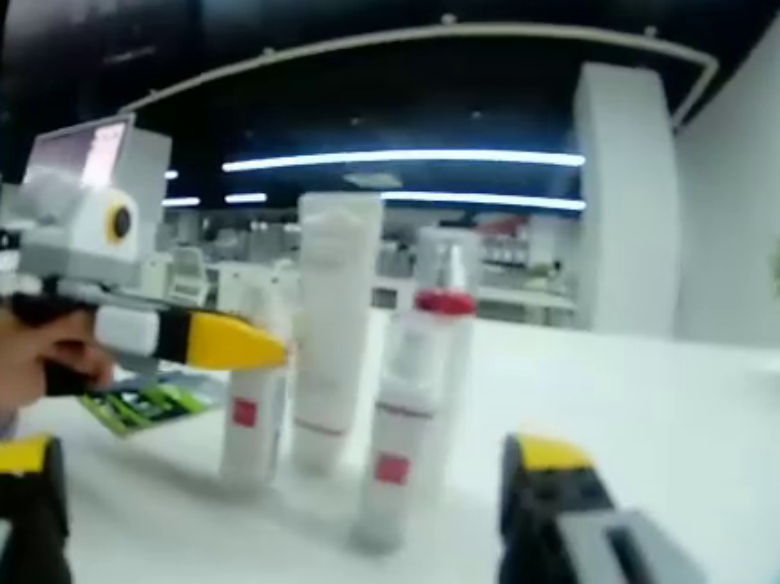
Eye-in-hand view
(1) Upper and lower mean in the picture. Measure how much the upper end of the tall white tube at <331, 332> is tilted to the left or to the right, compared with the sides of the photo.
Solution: To the right by 6 deg.
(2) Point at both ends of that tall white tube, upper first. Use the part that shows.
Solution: <342, 191> and <315, 472>
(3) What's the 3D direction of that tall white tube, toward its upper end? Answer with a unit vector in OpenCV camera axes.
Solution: [0.09, -1.00, -0.03]
